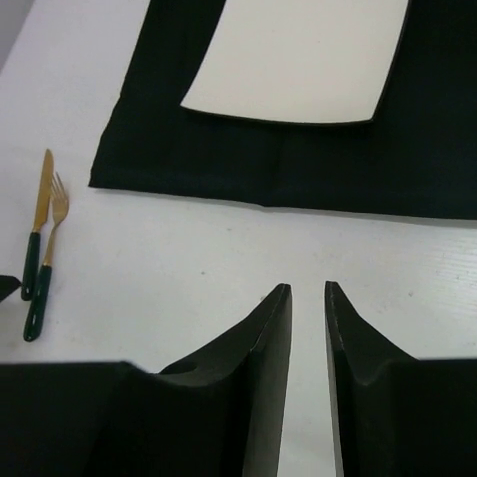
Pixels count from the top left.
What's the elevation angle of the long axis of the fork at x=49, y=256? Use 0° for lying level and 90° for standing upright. 2 degrees
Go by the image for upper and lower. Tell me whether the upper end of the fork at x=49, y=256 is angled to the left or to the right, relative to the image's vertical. right
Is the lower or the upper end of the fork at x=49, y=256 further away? the upper end
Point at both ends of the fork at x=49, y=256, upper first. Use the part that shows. x=66, y=175 and x=30, y=341
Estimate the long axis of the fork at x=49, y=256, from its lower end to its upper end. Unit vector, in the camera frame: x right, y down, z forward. x=0.06, y=-0.95, z=0.32
